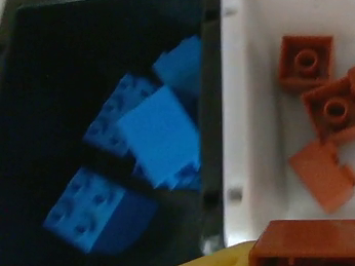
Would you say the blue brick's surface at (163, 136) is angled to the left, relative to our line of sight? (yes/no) Yes
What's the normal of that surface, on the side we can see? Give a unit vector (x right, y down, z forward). x=-0.45, y=-0.02, z=-0.89
